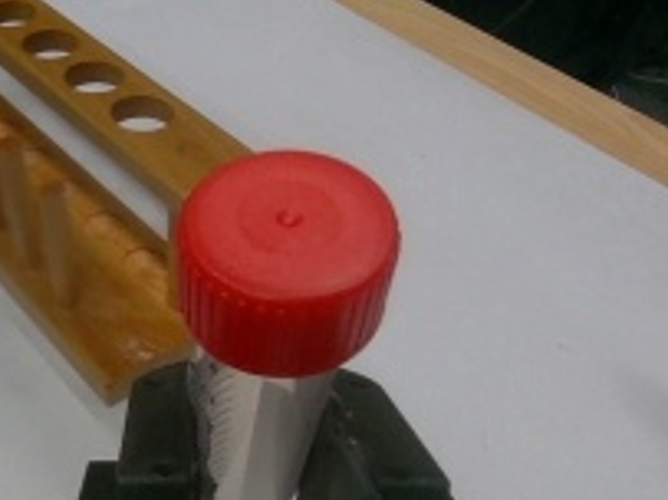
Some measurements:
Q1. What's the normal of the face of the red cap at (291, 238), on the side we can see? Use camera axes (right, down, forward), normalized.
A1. (0.17, -0.66, -0.73)

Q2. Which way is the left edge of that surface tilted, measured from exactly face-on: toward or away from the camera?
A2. toward

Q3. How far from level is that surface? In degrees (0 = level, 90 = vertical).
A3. 8°

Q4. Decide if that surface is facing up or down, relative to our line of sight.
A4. up

